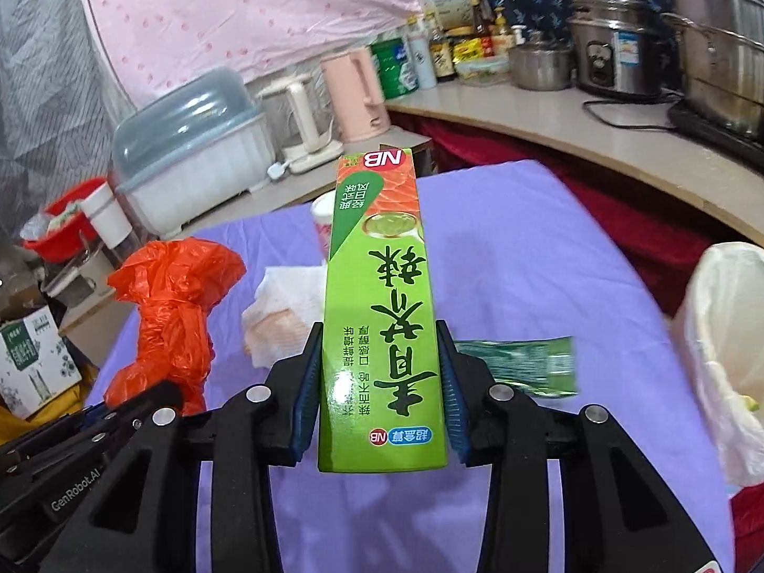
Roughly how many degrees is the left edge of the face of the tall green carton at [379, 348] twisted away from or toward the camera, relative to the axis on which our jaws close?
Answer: Away from the camera by 6 degrees
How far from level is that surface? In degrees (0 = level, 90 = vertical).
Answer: 19 degrees
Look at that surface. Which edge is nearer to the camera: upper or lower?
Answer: The lower edge
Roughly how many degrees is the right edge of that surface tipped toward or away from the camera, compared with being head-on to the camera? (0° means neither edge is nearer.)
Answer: Toward the camera by 6 degrees
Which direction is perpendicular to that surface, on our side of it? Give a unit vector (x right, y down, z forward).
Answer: x=-0.10, y=-0.47, z=-0.88
